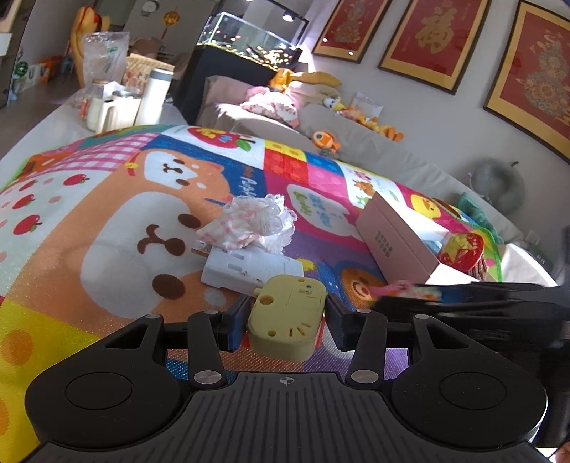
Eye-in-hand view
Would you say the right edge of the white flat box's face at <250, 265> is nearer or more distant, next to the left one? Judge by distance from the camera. More distant.
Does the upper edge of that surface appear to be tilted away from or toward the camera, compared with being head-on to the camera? Away.
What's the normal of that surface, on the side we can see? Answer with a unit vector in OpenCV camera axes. (0.41, -0.79, -0.46)
